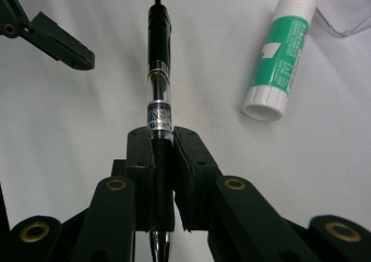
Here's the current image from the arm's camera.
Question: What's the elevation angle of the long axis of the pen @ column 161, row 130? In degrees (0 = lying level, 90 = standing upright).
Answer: 3°.

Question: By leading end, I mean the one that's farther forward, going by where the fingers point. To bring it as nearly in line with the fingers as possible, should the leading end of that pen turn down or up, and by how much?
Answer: Turn it down by 54°.

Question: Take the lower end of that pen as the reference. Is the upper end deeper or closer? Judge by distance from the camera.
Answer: Deeper.

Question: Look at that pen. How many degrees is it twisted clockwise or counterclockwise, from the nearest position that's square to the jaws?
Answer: 0°.

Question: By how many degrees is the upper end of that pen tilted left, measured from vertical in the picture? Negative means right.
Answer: 1

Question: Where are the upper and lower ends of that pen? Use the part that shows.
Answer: column 158, row 0 and column 163, row 261

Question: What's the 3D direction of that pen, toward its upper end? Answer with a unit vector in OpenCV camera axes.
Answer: (-0.05, -0.95, 0.30)

